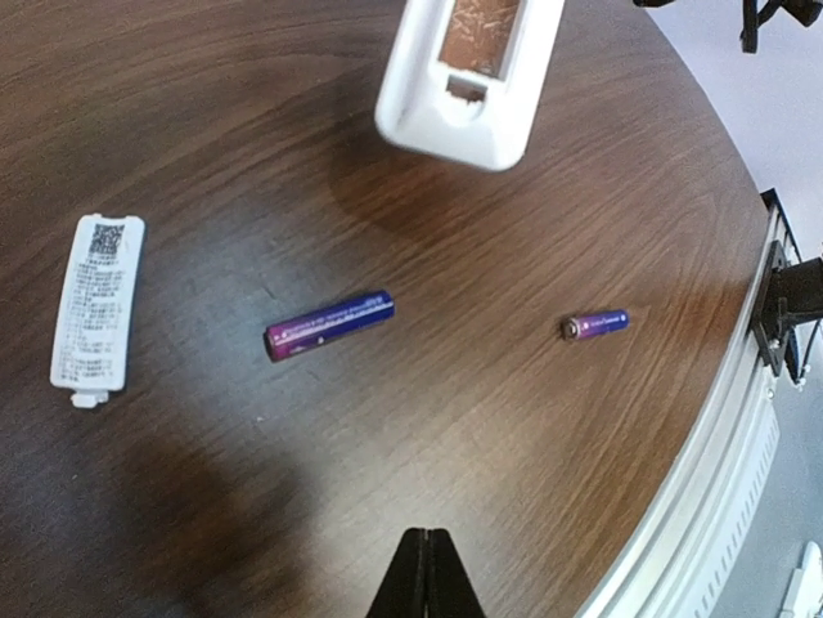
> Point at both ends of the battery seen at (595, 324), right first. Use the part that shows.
(628, 318) and (562, 331)
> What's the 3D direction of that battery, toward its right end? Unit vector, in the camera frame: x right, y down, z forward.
[0.89, -0.10, 0.44]
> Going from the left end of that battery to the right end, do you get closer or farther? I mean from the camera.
Farther.
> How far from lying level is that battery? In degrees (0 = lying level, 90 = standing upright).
1 degree.
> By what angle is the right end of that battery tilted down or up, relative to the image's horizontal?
Up by 11 degrees.
